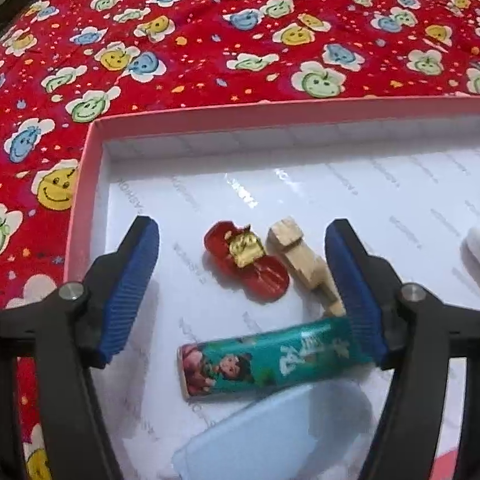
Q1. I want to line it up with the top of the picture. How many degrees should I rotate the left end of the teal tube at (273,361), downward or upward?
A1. Turn it 11 degrees upward.

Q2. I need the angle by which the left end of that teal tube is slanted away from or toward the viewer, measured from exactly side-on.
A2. 2 degrees away from the viewer.

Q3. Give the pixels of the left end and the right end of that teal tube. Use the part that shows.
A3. (179,373) and (364,338)

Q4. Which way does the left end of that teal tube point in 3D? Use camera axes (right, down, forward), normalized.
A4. (-0.98, 0.19, 0.06)

